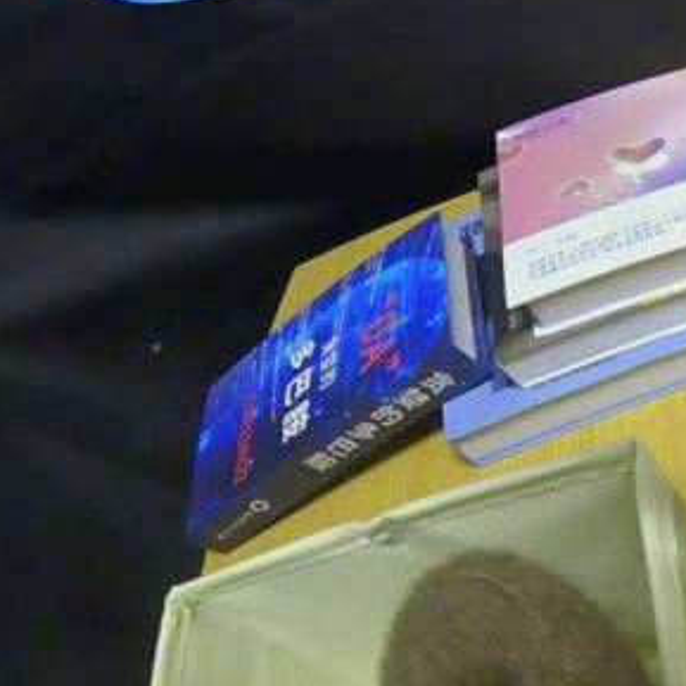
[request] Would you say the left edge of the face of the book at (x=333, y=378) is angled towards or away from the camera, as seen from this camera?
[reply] Away.
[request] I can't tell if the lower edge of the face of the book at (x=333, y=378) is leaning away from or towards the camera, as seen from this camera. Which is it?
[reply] Towards.
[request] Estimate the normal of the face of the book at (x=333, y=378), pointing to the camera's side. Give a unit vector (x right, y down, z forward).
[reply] [-0.76, -0.49, -0.44]
